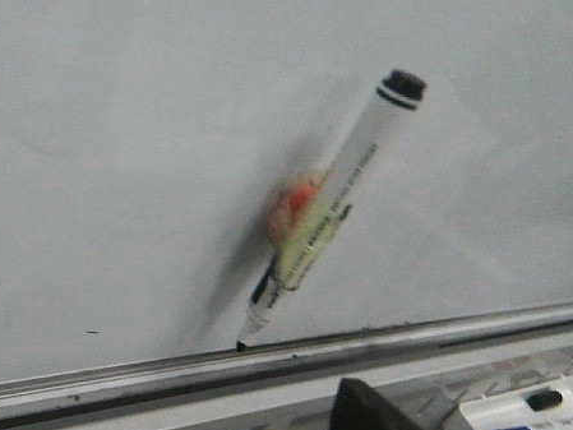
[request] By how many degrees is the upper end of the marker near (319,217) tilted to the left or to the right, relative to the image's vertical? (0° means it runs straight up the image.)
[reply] 32 deg right
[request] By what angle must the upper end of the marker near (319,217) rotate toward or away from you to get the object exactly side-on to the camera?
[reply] Turn it 21 deg away from me
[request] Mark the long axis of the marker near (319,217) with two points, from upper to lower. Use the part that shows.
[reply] (410,73) and (237,349)
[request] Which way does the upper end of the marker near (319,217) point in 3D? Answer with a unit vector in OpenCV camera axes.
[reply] [0.47, -0.81, -0.36]
